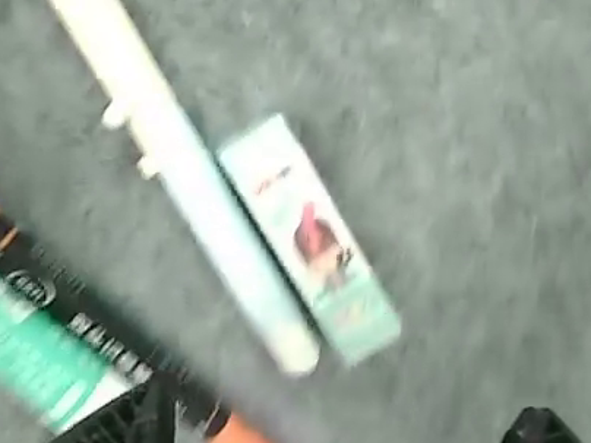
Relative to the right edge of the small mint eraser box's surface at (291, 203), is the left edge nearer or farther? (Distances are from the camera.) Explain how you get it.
Normal (right, down, forward): x=0.21, y=0.14, z=-0.97
Result: nearer
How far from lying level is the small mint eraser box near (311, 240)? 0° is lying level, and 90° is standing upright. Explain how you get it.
Ends: lower (376, 352); upper (247, 129)
Axis, upper to lower (right, down, forward): x=0.49, y=0.83, z=0.27
Up: x=0.22, y=0.19, z=-0.96
Result: 0 deg
